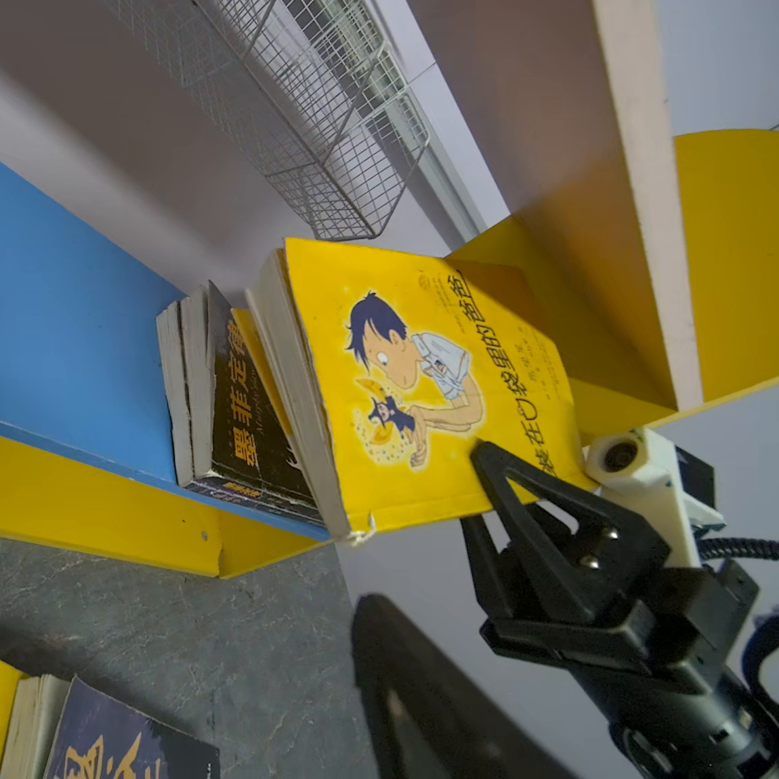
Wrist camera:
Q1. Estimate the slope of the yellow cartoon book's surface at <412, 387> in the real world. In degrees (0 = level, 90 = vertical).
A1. 27 degrees

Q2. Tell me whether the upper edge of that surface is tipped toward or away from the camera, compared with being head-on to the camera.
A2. away

